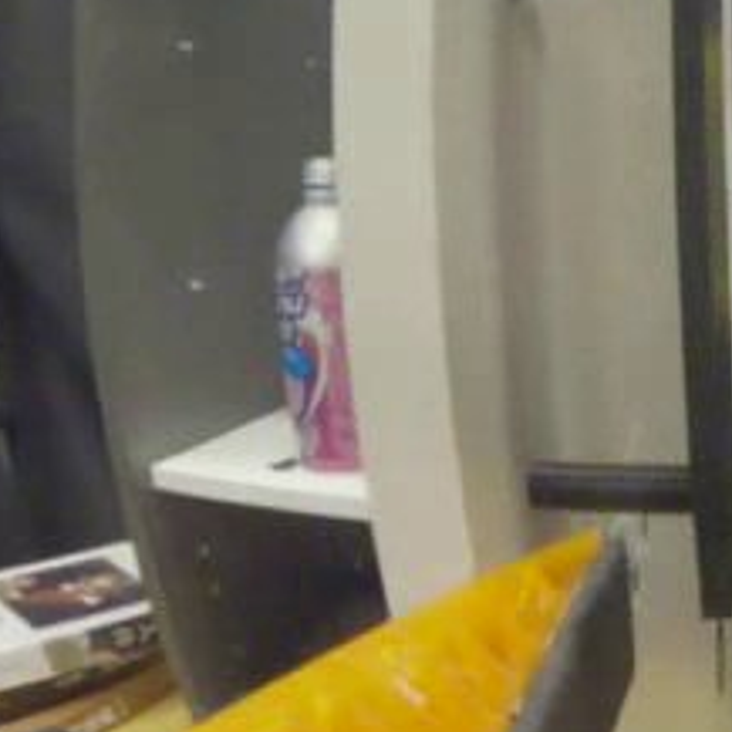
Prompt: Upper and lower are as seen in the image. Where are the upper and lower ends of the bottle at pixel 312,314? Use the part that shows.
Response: 310,156 and 325,472

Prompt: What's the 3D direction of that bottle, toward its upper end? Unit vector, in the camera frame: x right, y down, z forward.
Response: [-0.03, -0.96, -0.28]

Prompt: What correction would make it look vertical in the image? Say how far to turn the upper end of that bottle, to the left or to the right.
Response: turn it to the right by 3 degrees

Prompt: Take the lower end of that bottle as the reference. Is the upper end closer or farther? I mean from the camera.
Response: closer

